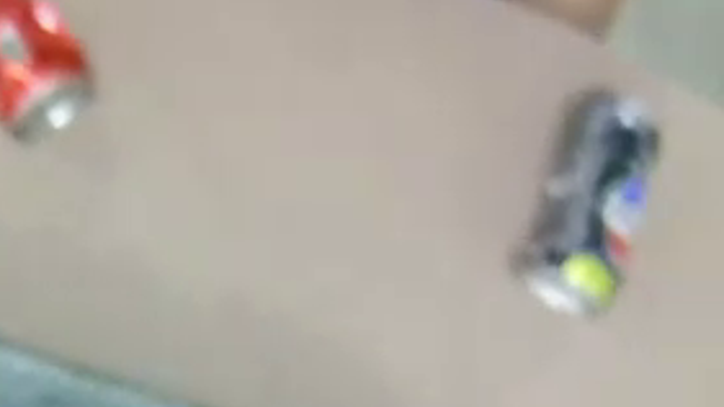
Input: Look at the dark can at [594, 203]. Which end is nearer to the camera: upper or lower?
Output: Lower.
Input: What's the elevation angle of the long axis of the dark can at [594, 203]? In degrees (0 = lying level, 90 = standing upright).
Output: 1°.
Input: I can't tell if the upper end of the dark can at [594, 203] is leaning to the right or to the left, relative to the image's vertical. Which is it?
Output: Right.
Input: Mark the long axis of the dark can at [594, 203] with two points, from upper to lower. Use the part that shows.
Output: [625, 96] and [556, 309]
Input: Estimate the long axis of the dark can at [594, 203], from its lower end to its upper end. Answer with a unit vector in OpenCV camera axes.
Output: [0.40, -0.88, 0.25]
